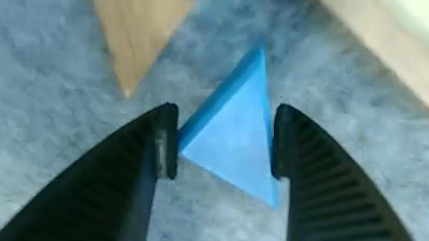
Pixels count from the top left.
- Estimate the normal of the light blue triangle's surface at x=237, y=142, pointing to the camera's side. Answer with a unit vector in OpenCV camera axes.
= x=0.03, y=0.44, z=-0.90
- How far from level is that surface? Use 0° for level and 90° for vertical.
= 14°
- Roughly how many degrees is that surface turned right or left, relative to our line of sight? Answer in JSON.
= {"direction": "right", "degrees": 5}
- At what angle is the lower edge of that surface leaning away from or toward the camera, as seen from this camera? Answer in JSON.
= {"direction": "away", "degrees": 29}
